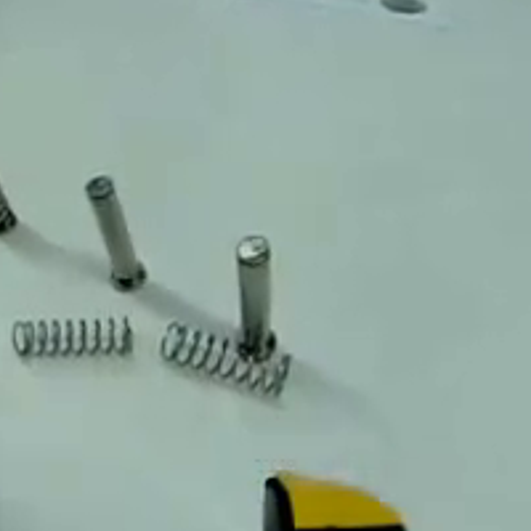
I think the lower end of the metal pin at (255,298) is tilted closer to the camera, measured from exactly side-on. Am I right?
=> No.
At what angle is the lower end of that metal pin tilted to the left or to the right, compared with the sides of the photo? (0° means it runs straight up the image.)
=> To the right by 3°.
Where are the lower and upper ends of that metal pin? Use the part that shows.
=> (257,359) and (251,237)
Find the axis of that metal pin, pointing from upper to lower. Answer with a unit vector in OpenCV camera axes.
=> (0.04, 0.66, 0.75)
